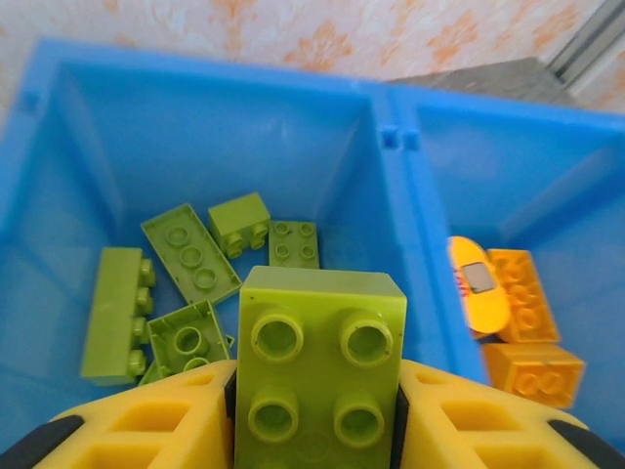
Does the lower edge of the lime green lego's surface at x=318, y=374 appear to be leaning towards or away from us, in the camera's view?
away
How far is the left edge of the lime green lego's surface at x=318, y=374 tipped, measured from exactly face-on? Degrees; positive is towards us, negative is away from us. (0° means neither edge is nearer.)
2
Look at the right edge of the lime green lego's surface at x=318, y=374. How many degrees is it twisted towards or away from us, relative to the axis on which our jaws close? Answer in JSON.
{"direction": "away", "degrees": 2}
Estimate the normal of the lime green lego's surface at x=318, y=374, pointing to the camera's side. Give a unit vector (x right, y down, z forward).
(0.02, 0.14, -0.99)
